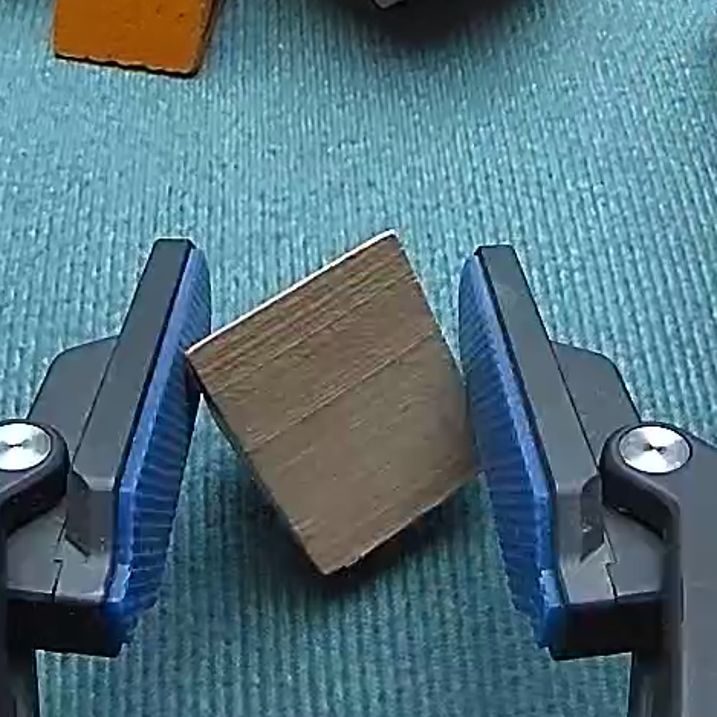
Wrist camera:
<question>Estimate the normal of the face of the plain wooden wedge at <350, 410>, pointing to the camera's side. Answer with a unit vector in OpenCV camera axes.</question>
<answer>(0.35, 0.26, -0.90)</answer>
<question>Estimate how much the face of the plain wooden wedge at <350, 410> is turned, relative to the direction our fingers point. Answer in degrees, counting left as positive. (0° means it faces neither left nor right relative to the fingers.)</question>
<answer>-19</answer>
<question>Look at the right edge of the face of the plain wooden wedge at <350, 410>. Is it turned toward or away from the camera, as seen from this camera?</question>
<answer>Away from the camera</answer>
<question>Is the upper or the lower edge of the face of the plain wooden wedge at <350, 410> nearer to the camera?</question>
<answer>The upper edge</answer>
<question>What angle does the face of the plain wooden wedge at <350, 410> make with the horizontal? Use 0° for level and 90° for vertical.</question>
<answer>41°</answer>
